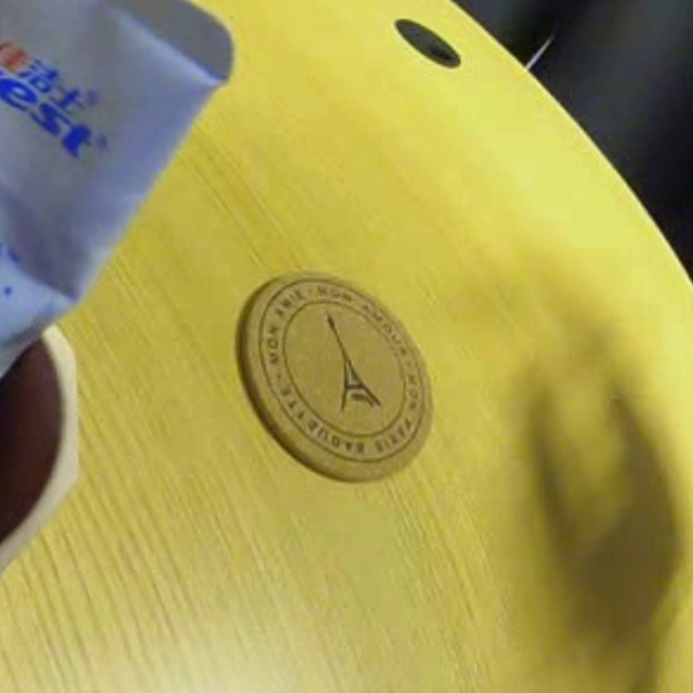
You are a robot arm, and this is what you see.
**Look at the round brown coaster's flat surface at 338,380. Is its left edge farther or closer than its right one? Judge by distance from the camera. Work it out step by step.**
Normal (right, down, forward): (0.61, -0.44, -0.66)
Result: closer

